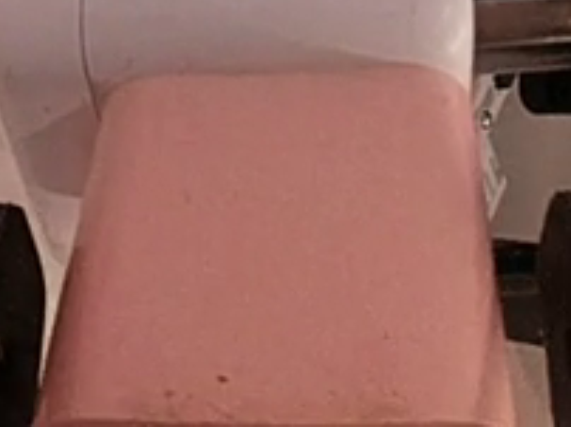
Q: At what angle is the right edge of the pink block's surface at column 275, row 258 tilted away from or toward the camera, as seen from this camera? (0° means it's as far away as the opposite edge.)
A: Toward by 4 deg.
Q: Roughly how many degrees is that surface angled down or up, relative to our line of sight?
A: Up by 33 deg.
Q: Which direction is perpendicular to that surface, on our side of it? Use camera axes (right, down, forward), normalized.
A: x=-0.05, y=-0.58, z=-0.81
